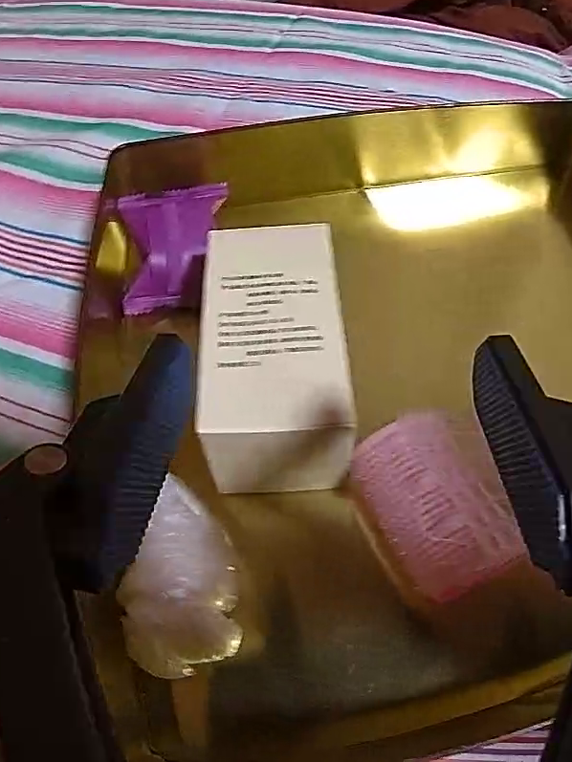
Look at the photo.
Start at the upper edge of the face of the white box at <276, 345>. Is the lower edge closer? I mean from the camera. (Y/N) Y
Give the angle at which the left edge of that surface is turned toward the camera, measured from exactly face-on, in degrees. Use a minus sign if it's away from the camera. -4
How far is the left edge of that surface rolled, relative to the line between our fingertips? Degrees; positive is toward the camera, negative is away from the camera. 0
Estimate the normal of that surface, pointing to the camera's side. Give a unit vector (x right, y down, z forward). x=-0.04, y=-0.53, z=-0.85
